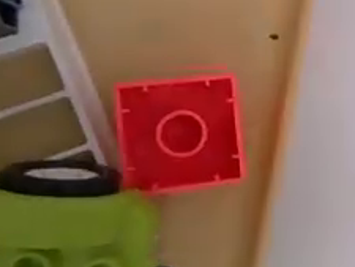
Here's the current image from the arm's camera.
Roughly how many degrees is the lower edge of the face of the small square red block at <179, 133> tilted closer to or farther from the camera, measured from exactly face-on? 2 degrees farther from the camera
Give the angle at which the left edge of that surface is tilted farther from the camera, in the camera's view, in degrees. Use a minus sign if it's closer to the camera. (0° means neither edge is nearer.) 4
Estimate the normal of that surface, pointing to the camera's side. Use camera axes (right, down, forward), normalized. [-0.08, 0.04, -1.00]
